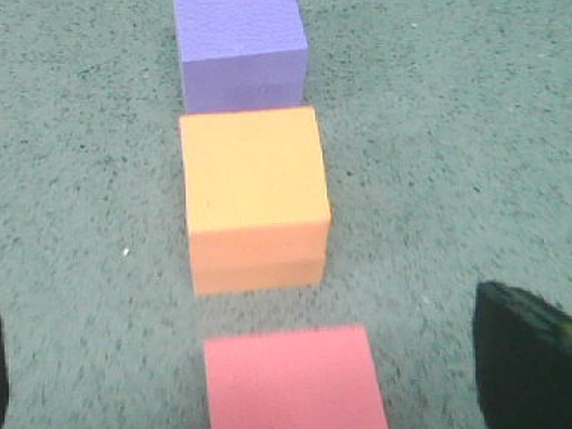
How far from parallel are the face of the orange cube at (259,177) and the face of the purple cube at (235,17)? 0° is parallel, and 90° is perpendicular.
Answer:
1 deg
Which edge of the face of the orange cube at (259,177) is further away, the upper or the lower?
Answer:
the upper edge
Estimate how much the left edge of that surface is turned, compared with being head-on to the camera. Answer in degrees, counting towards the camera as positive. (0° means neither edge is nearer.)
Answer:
1
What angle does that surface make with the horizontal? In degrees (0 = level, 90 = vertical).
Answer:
1 deg
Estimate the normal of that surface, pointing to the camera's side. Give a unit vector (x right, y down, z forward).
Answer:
x=0.05, y=-0.49, z=-0.87
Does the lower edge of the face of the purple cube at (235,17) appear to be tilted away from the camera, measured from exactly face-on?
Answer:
no
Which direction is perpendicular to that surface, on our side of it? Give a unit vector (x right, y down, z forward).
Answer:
x=0.06, y=-0.49, z=-0.87
